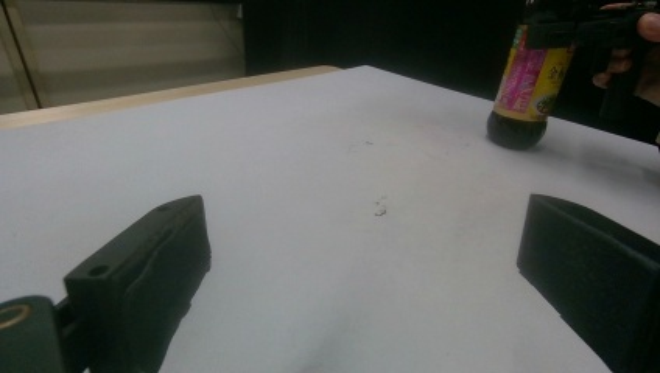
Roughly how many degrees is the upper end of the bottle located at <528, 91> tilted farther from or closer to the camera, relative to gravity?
4° farther
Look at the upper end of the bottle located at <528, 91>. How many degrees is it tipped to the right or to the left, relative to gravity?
4° left
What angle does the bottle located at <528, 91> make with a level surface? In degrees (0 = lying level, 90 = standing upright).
85°
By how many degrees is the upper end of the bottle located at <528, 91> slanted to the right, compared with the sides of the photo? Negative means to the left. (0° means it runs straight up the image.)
19
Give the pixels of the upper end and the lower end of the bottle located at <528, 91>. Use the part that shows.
<550, 27> and <508, 148>
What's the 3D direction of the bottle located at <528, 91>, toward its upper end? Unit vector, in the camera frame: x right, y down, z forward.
x=0.10, y=-0.89, z=-0.45
